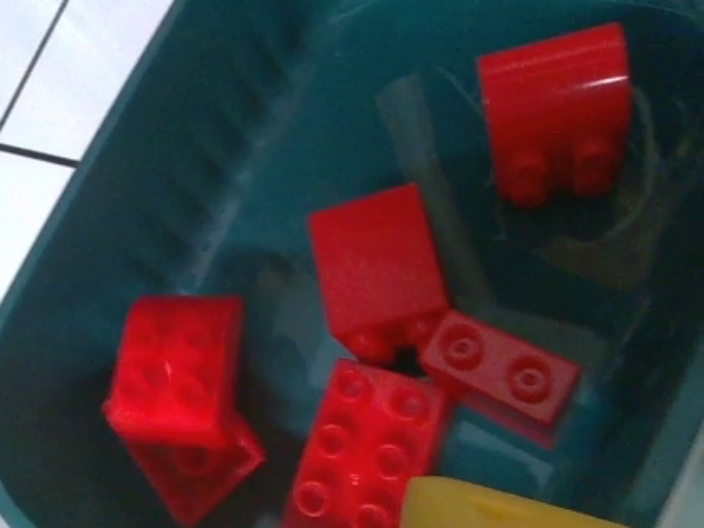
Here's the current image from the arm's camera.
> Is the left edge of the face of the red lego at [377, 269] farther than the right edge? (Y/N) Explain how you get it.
Normal (right, down, forward): [-0.23, -0.37, -0.90]
Result: Y
